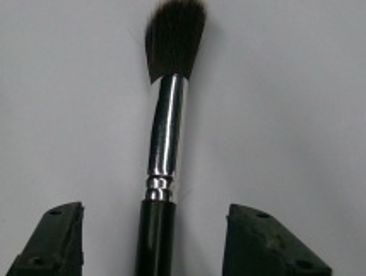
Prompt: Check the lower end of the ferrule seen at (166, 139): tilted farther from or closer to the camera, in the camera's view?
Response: Closer.

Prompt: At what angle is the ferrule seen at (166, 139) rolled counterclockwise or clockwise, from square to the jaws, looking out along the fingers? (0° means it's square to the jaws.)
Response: CW by 6°.

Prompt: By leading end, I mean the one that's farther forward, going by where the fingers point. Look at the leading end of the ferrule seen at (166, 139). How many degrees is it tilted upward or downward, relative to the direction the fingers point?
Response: Up by 62°.

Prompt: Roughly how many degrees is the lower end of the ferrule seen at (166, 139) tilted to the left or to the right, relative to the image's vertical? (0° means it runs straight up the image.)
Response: Left by 5°.

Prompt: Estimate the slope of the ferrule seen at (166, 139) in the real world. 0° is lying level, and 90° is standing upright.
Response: 3°.

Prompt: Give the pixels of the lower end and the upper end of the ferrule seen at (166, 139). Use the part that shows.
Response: (161, 201) and (171, 74)

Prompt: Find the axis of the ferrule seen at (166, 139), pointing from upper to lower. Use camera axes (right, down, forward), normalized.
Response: (-0.06, 0.93, -0.36)

